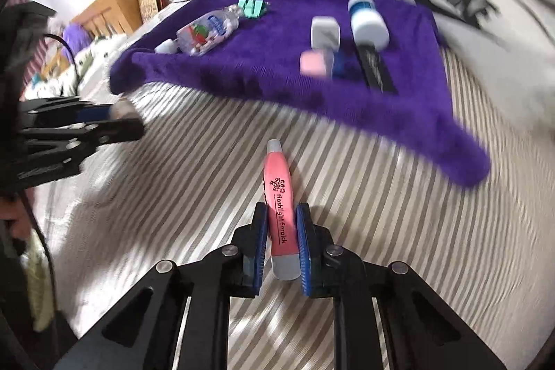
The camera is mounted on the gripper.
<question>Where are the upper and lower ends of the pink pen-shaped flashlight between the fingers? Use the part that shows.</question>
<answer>(273, 139) and (288, 280)</answer>
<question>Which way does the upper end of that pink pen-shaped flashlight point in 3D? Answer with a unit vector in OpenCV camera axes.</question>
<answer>(-0.09, -0.92, 0.38)</answer>
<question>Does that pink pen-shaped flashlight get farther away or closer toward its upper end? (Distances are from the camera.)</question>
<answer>farther away</answer>
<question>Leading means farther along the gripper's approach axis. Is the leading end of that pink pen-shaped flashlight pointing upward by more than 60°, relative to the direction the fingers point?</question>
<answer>no</answer>
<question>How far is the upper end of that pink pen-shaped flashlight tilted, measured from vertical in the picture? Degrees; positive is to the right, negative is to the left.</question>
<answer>-6</answer>
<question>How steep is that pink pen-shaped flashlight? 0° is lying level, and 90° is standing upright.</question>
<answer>2°</answer>
